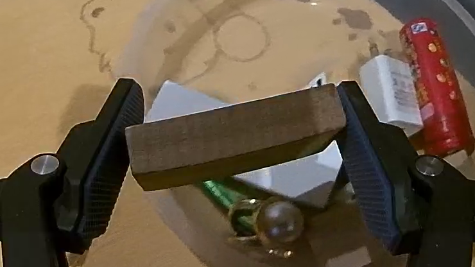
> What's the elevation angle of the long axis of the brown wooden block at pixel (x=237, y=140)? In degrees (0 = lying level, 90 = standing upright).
1 degree
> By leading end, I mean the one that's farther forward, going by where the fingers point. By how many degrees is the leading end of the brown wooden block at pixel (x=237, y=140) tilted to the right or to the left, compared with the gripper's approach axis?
73 degrees to the right
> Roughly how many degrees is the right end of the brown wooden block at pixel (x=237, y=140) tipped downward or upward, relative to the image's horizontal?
15 degrees upward
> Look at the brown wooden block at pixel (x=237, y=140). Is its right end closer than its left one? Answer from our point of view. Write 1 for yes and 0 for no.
0
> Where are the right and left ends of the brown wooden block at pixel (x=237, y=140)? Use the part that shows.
(x=342, y=108) and (x=130, y=164)
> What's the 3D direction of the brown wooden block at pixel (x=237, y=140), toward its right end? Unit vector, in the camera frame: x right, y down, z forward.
[0.95, -0.26, 0.18]
